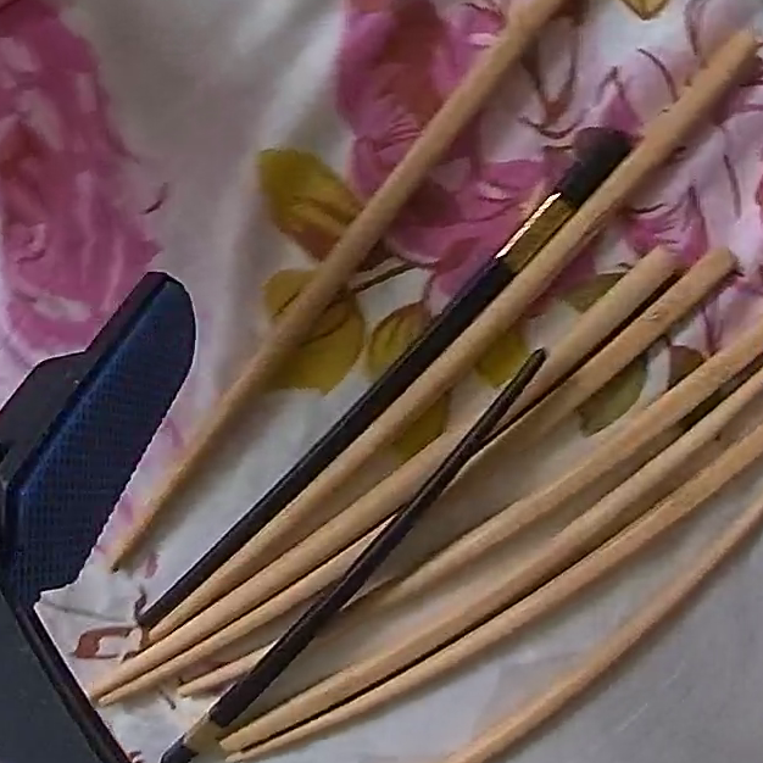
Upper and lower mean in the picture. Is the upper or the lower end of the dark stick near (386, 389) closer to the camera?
Upper
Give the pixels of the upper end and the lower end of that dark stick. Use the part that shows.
(622, 133) and (141, 625)
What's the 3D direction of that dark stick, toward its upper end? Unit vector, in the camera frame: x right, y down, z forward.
(0.66, -0.70, -0.27)
